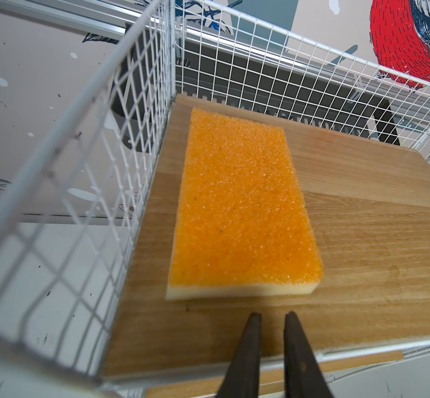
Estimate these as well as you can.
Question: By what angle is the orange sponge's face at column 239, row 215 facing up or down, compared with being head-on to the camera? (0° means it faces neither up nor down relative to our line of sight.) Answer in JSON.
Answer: {"direction": "up", "degrees": 35}

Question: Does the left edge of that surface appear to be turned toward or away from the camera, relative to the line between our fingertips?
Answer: toward

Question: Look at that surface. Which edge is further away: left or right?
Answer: right

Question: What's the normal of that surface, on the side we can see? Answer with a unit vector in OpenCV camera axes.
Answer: [0.13, -0.62, -0.78]

